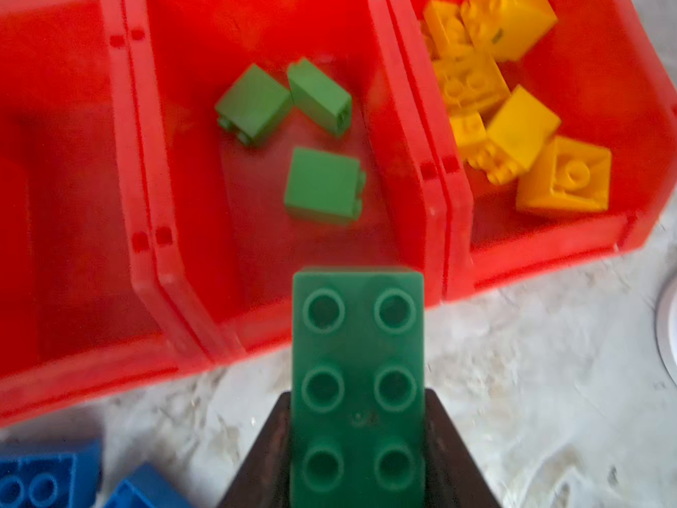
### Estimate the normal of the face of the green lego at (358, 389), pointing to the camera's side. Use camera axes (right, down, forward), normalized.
(-0.03, -0.03, -1.00)

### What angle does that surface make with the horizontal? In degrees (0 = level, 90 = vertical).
4 degrees.

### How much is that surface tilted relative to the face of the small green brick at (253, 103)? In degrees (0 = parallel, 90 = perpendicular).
4 degrees.

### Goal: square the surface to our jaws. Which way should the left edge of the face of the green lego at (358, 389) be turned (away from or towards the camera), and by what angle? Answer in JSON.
{"turn": "none", "degrees": 0}

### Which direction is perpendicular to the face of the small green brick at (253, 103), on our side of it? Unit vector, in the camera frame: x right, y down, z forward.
(0.01, -0.10, -0.99)

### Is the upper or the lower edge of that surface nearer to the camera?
Lower.

